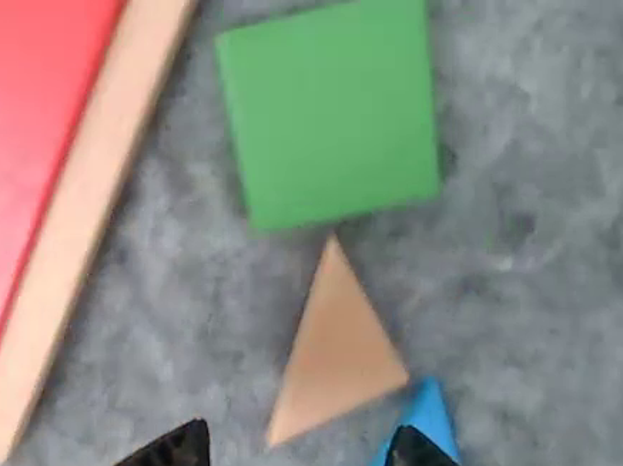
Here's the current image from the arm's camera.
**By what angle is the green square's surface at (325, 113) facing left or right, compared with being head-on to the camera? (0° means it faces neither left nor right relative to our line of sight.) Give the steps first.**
Normal (right, down, forward): x=0.10, y=0.20, z=-0.97
Result: 7° right

